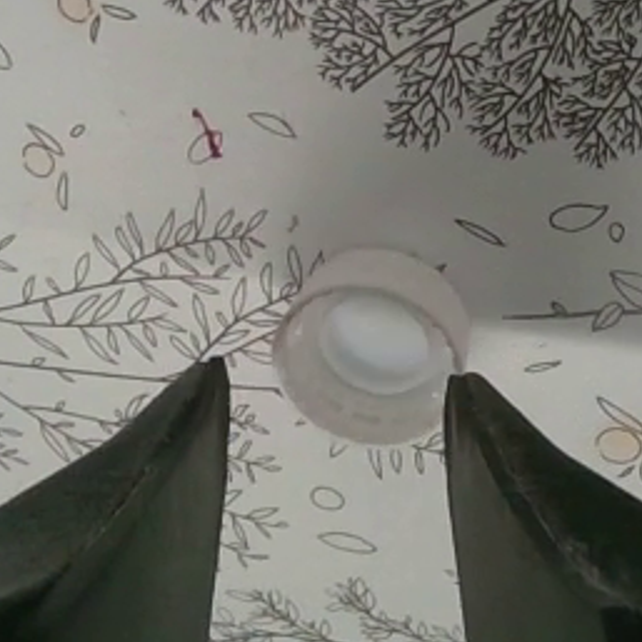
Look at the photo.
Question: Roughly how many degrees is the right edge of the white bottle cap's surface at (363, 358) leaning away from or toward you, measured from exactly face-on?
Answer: Toward by 15 degrees

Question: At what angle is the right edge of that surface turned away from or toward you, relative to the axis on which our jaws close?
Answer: Toward by 13 degrees

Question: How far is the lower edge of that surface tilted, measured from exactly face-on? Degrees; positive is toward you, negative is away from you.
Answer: -34

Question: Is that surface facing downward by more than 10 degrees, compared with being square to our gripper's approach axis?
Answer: No

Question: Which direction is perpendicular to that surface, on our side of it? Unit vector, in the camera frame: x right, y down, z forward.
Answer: x=-0.25, y=0.52, z=-0.82

